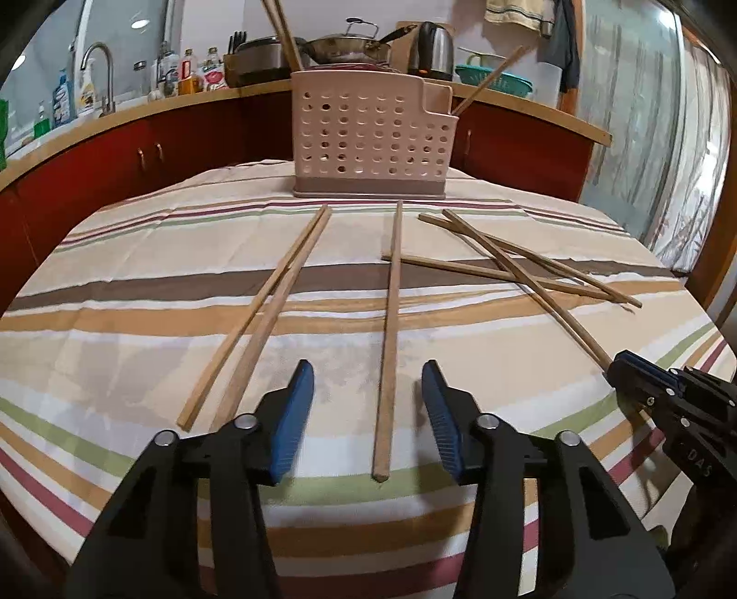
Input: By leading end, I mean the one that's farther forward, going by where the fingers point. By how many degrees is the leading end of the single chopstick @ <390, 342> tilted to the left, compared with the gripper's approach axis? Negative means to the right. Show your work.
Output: Ends: upper <398, 200>; lower <379, 482>
Axis, lower to upper (right, down, forward): x=0.10, y=-0.66, z=0.74
Fingers: x=-0.01, y=-0.27, z=0.96
Result: -7
